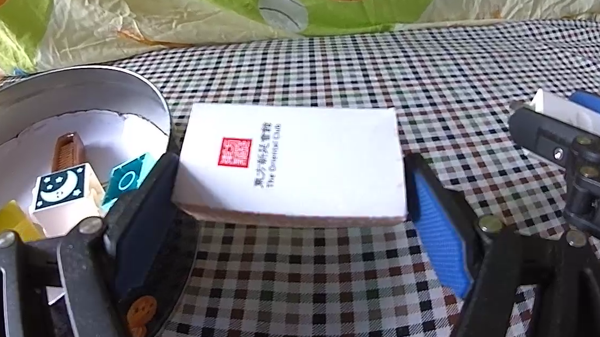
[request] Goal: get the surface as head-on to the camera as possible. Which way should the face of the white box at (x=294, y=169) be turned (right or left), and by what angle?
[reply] turn it right by 4°
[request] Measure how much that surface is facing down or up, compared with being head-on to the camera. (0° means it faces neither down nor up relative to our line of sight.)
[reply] up by 21°
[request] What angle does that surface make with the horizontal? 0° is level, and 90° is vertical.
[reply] 24°
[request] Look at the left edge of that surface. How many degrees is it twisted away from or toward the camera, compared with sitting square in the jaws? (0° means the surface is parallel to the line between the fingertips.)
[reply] away by 6°
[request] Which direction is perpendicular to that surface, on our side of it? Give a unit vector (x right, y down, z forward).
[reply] (-0.06, -0.35, -0.93)
